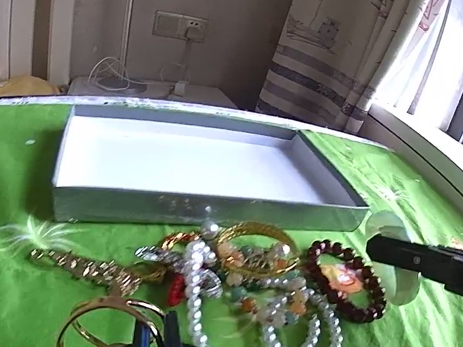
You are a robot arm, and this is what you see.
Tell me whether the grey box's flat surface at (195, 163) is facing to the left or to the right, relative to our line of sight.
to the right
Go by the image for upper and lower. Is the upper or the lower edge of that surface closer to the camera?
the lower edge
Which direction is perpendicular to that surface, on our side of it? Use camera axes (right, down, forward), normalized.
[0.29, -0.83, -0.48]
